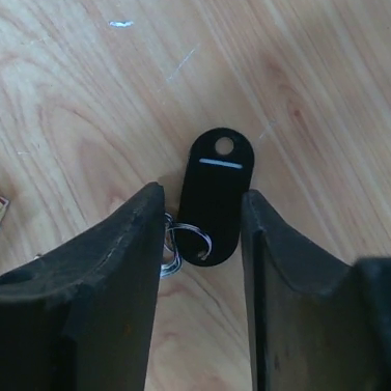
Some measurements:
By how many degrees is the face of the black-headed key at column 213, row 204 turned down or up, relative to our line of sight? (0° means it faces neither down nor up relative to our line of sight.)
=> down by 20 degrees
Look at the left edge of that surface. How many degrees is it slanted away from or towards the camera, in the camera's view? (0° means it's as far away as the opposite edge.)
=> 0 degrees
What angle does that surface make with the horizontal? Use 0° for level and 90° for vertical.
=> 2 degrees
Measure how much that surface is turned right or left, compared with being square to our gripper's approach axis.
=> right by 2 degrees
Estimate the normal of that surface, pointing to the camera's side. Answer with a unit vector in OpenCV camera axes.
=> x=-0.04, y=0.32, z=-0.95
